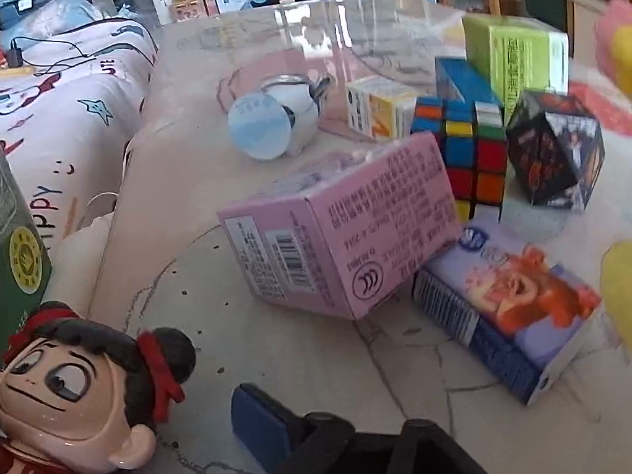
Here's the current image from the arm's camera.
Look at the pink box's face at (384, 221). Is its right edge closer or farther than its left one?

Farther

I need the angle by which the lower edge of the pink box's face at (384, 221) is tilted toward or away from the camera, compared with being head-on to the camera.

Toward by 2 deg

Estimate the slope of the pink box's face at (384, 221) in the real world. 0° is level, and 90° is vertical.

63 deg

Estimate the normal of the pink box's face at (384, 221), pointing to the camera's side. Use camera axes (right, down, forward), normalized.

[0.57, 0.00, -0.82]

